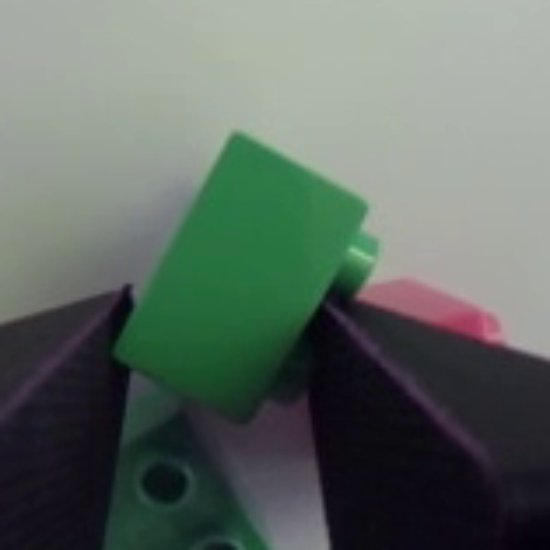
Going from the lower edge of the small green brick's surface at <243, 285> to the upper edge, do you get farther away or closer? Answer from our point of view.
closer
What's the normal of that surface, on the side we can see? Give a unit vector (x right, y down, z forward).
x=0.08, y=0.20, z=-0.98
